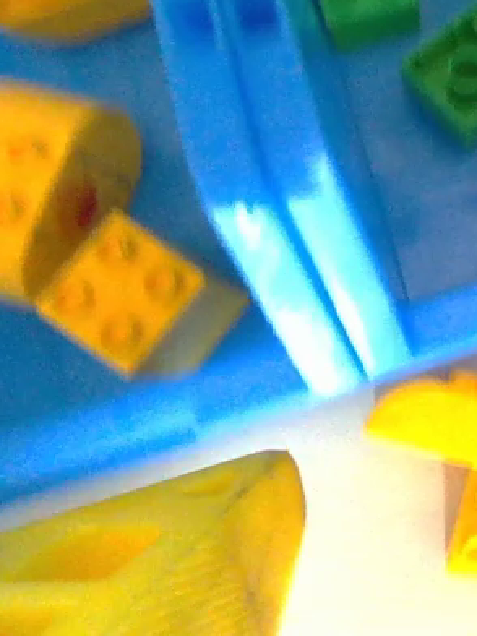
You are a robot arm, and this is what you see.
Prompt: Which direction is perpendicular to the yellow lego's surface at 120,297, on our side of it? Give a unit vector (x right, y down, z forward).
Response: x=-0.32, y=-0.11, z=-0.94

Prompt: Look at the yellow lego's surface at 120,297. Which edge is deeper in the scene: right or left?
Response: The left edge.

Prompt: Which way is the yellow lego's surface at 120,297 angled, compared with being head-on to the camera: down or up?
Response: Up.

